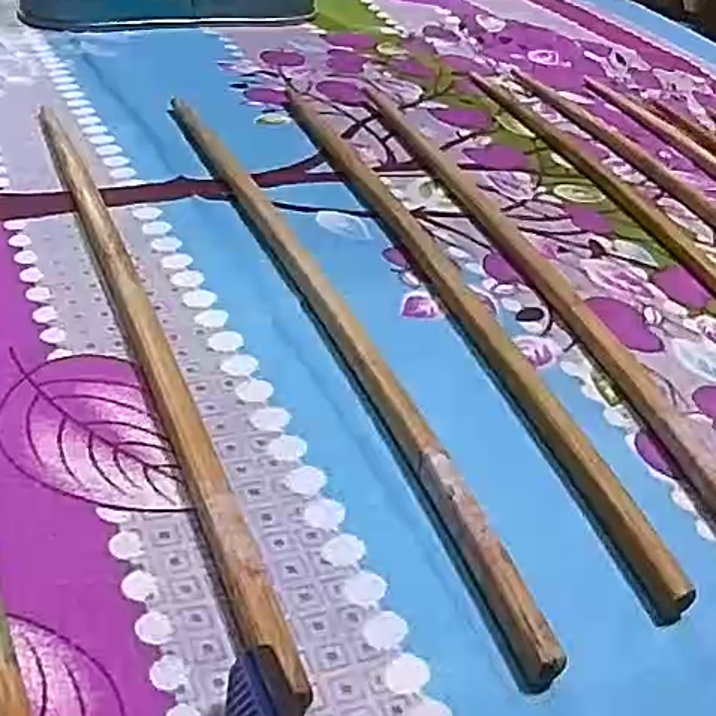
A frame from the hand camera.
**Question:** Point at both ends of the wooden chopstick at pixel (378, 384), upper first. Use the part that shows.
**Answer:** (175, 101) and (554, 681)

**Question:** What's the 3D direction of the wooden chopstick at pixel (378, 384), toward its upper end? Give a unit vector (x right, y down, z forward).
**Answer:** x=-0.39, y=-0.58, z=0.71

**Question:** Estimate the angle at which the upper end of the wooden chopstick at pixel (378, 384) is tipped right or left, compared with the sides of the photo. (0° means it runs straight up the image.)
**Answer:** Left by 33°.

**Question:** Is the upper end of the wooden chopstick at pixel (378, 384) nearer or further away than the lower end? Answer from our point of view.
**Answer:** Further away.

